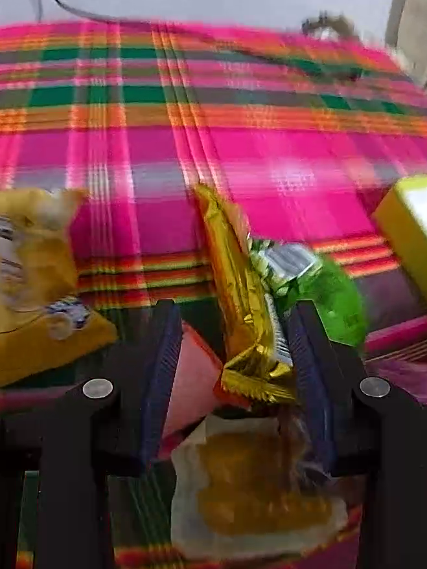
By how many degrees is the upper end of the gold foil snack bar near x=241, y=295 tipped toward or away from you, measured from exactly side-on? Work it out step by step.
Ends: upper x=214, y=179; lower x=269, y=410
Axis, lower to upper (right, down, forward): x=-0.13, y=-0.75, z=0.65
Result: Away by 42°.
